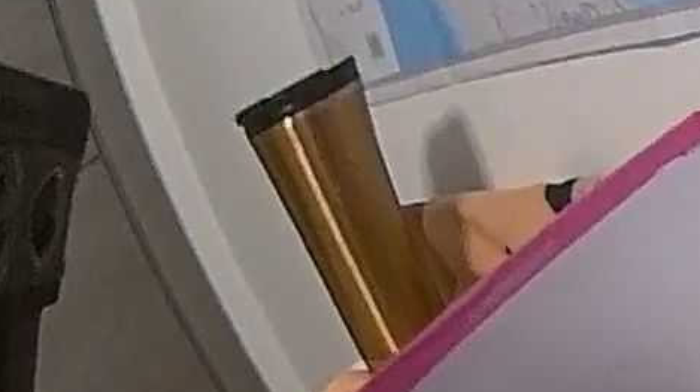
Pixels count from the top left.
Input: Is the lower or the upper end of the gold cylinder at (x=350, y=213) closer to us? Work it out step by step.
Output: Ends: upper (x=296, y=80); lower (x=412, y=344)
Axis, lower to upper (right, down, forward): x=-0.43, y=-0.87, z=-0.23
Result: Upper.
